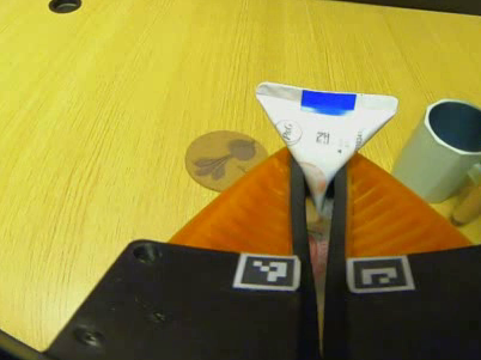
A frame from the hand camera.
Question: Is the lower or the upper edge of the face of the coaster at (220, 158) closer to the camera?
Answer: Lower.

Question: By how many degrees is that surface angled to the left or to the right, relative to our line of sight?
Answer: Right by 2°.

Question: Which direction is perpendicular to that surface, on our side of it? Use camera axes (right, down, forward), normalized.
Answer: (0.06, -0.50, -0.86)

